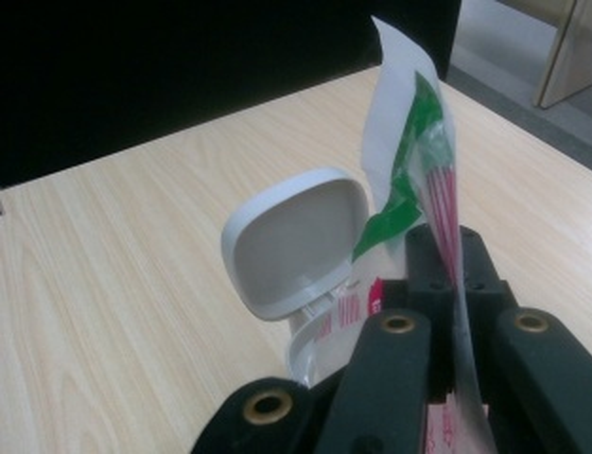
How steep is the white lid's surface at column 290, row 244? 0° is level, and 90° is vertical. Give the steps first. Normal (right, down, forward): [0.55, 0.55, -0.63]
Up: [-0.12, -0.67, -0.74]
Result: 88°.
